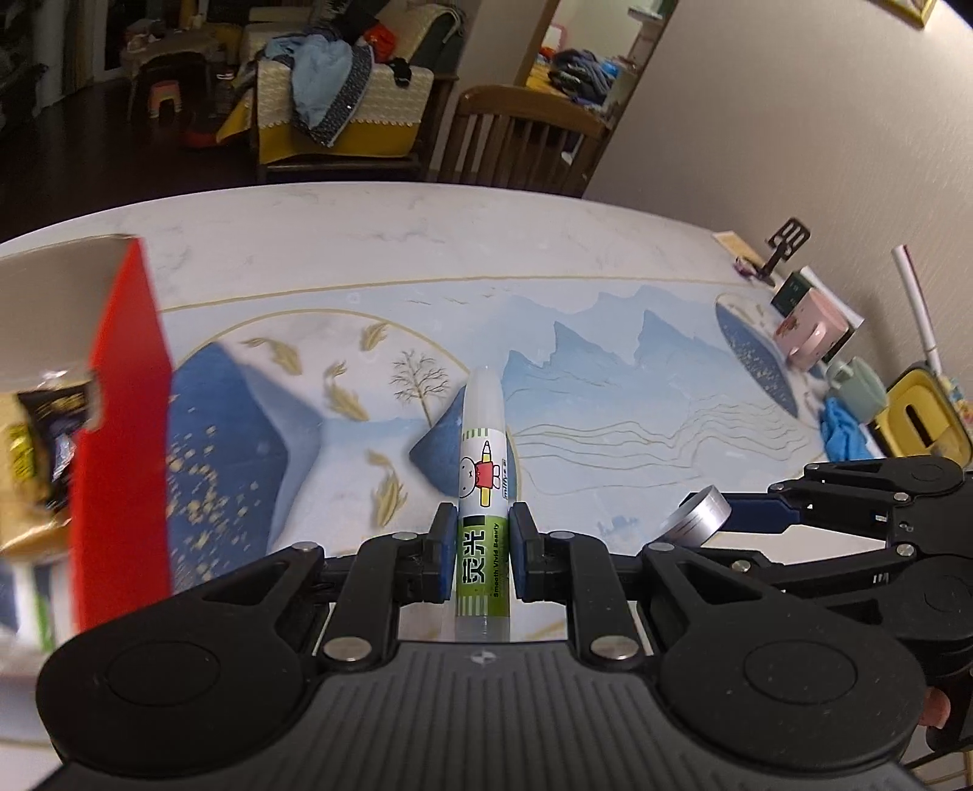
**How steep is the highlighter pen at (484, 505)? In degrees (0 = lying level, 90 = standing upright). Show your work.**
Ends: lower (485, 642); upper (484, 368)
Axis, upper to lower (right, down, forward): [0.01, 0.78, -0.63]
Up: [0.30, -0.60, -0.74]
Result: 0°

